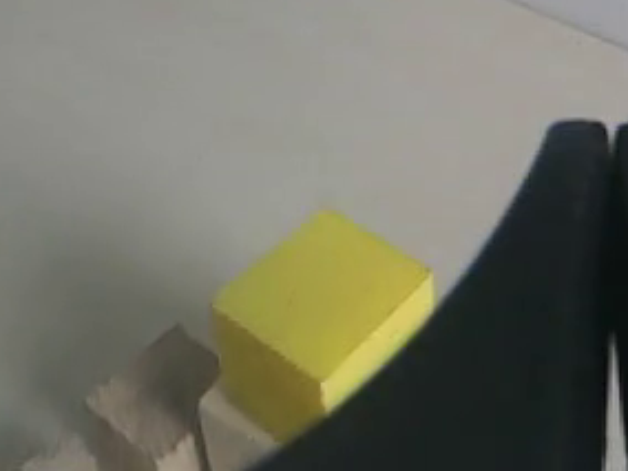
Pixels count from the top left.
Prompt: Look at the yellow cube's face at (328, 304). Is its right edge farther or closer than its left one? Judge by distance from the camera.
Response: closer

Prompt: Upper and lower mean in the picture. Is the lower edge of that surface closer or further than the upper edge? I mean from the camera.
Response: closer

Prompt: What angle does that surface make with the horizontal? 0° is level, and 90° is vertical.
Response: 1°

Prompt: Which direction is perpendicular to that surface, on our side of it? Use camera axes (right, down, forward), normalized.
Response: (-0.12, -0.67, -0.73)

